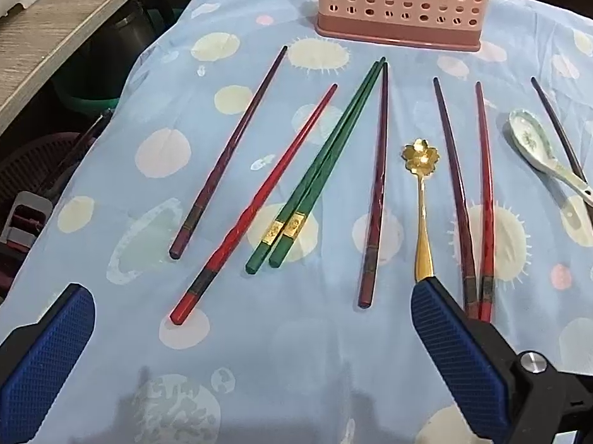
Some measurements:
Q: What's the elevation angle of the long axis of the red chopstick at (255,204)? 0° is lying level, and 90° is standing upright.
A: 1°
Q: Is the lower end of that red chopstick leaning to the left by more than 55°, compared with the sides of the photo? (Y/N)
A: N
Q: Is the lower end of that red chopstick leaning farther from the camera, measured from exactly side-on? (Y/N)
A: N
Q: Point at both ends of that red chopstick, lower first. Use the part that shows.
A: (173,323) and (335,84)
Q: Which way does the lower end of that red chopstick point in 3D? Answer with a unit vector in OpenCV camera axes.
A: (-0.44, 0.76, -0.48)
